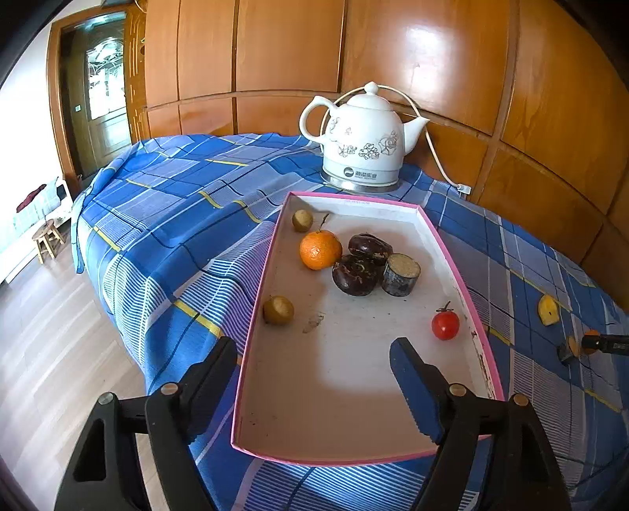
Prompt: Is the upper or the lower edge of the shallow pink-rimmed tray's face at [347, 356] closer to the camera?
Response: Lower.

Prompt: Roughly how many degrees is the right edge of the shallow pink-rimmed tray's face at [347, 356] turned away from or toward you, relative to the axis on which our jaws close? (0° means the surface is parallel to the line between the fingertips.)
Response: 2 degrees away.

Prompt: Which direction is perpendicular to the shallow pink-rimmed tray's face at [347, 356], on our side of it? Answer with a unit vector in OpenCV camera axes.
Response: [0.06, -0.76, -0.65]

